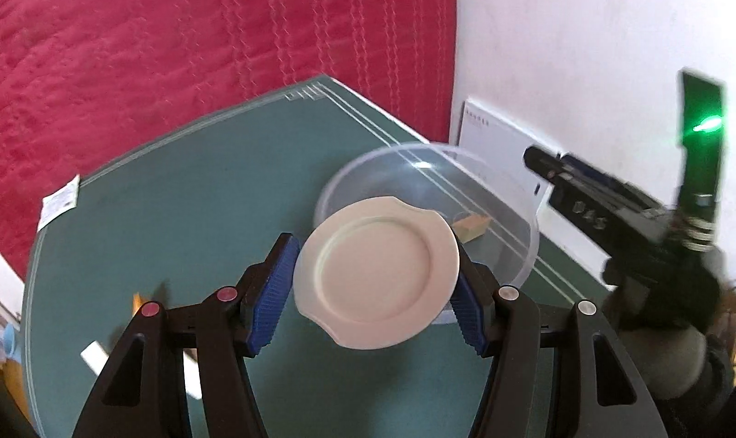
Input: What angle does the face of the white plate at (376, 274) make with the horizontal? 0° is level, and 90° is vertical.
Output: 15°
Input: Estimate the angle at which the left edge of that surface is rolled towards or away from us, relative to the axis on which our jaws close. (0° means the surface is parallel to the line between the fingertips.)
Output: away by 15°
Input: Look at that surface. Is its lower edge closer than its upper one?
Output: yes
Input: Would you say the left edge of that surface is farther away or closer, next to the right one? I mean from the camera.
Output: farther away
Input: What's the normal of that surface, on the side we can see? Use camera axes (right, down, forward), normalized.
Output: x=-0.26, y=-0.48, z=-0.84
